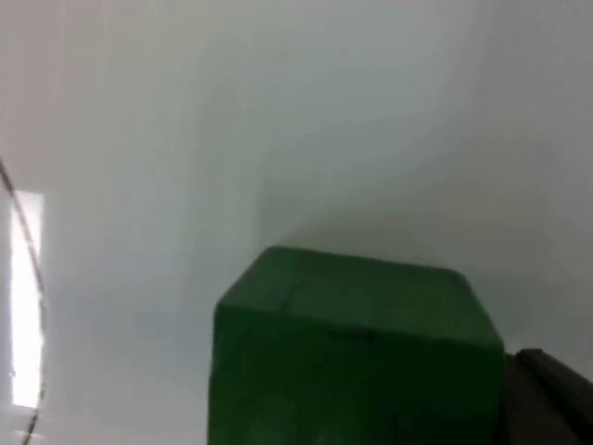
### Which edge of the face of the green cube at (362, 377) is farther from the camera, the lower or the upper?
Lower.

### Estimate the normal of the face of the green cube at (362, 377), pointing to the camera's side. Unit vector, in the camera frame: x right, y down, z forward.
x=-0.15, y=0.14, z=-0.98

